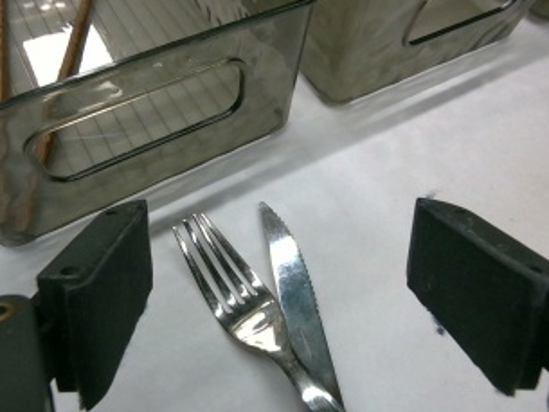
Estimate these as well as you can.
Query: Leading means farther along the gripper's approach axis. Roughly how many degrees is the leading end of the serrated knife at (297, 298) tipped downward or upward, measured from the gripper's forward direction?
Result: 43 deg up.
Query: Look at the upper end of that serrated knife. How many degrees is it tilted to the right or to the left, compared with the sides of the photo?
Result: 18 deg left.
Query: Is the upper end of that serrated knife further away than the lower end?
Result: Yep.
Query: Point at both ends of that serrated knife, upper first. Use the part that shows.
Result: (266, 202) and (331, 407)
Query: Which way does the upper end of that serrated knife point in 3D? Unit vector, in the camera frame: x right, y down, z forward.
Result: (-0.28, -0.85, 0.44)
